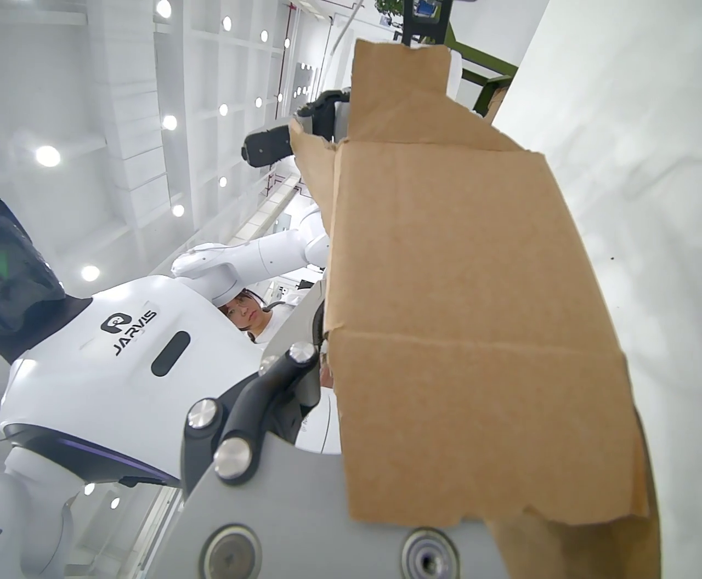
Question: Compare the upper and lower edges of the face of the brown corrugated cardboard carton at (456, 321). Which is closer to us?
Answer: lower

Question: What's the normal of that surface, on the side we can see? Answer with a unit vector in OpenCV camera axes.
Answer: (0.01, -0.44, -0.90)

